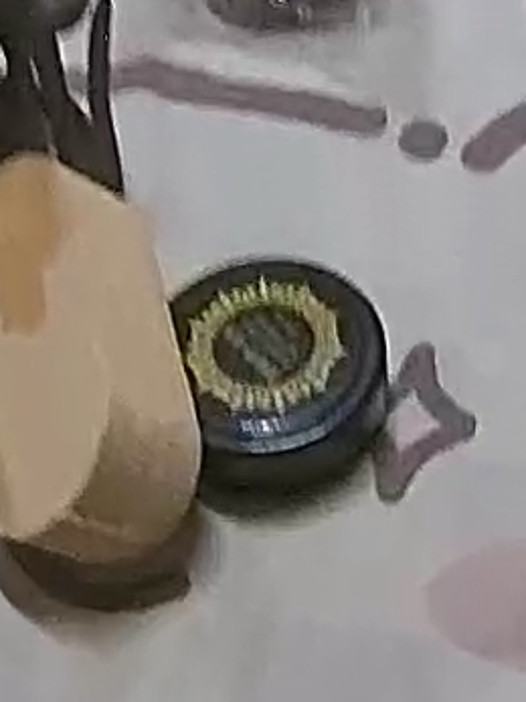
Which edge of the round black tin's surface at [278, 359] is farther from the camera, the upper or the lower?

Upper.

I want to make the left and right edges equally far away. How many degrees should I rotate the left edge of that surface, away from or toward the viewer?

Turn it 6° toward the viewer.

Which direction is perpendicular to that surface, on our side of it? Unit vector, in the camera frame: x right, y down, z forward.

(-0.09, -0.55, -0.83)

